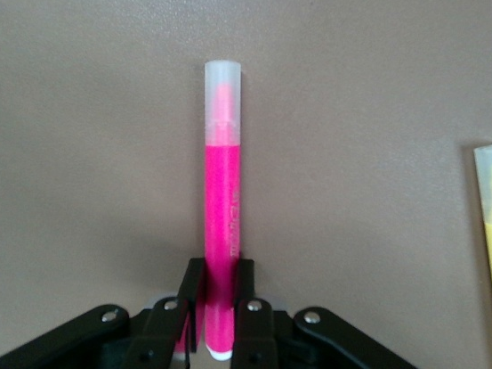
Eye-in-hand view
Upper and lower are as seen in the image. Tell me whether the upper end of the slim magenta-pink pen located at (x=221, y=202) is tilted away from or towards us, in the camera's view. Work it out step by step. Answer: Ends: upper (x=223, y=60); lower (x=219, y=359)
Axis, lower to upper (right, down, forward): [0.02, -0.99, -0.13]
Result: towards
